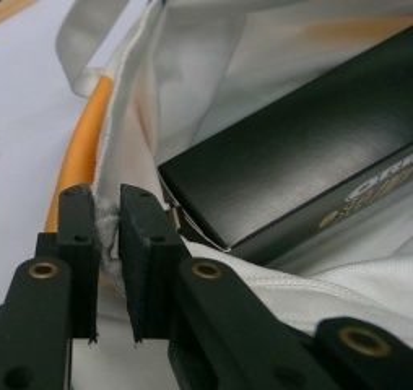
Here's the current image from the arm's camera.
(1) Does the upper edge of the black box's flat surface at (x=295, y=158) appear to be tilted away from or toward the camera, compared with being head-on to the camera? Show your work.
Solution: Normal (right, down, forward): x=0.05, y=-0.52, z=-0.85
Result: Away.
